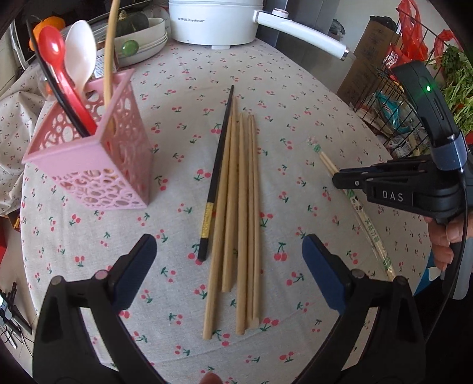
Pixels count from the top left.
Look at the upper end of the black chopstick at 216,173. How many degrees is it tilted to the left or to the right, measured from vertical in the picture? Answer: 10° right.
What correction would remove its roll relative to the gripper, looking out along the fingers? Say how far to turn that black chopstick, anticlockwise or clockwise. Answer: Turn it 9° anticlockwise.
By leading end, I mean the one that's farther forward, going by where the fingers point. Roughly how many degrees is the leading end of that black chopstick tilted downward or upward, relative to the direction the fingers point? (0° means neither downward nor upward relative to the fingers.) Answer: 46° up.
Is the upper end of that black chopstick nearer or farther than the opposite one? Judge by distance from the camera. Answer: Farther.
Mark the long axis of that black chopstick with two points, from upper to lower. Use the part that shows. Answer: 233,85 and 201,261
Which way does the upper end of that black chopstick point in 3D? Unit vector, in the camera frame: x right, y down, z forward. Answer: [0.10, -0.89, 0.45]
